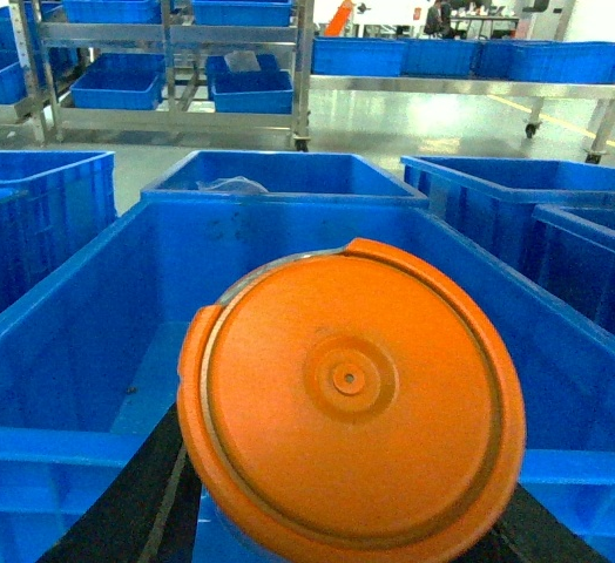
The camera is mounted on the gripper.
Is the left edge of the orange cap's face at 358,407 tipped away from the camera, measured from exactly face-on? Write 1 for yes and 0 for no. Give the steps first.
Normal (right, down, forward): x=0.11, y=-0.25, z=-0.96
Result: 0
